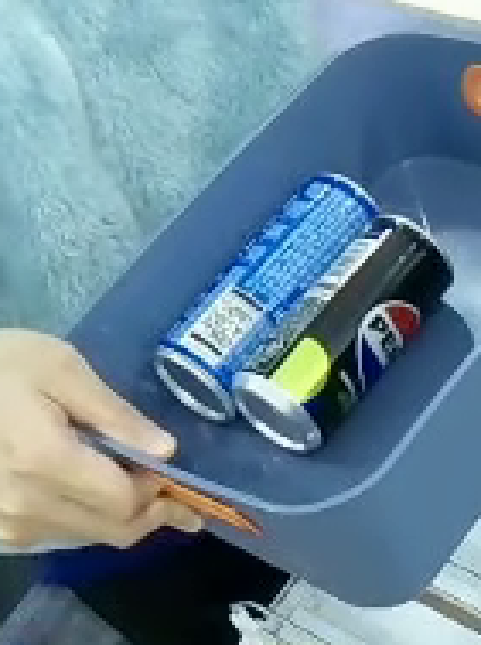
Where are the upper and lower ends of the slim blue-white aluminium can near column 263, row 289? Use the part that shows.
column 353, row 183 and column 176, row 397

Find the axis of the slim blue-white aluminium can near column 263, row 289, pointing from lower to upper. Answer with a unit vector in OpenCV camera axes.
x=0.58, y=-0.72, z=0.38

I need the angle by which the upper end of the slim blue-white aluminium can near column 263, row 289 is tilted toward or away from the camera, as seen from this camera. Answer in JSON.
{"direction": "away", "degrees": 24}

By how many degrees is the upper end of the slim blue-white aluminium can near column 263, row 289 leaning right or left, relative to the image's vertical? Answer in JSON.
{"direction": "right", "degrees": 40}

